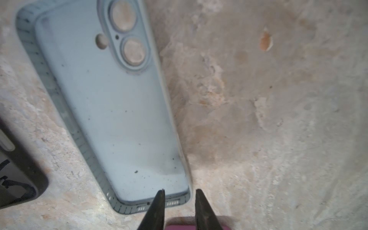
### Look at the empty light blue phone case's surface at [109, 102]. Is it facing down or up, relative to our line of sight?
Down.

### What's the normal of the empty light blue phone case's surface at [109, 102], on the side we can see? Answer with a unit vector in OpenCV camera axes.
x=0.02, y=0.29, z=-0.96

